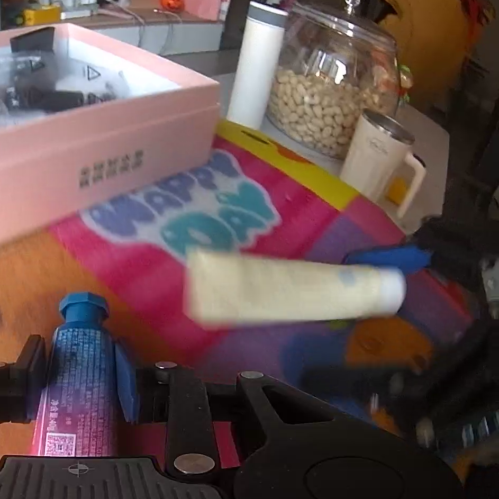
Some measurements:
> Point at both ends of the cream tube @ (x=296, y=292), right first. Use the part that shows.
(x=405, y=295) and (x=185, y=288)
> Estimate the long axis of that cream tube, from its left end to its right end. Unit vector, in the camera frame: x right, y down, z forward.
x=0.94, y=0.06, z=0.33
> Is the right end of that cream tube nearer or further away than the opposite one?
further away
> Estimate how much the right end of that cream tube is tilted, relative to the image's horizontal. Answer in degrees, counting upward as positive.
-2
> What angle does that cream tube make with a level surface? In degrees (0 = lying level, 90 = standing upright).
4 deg
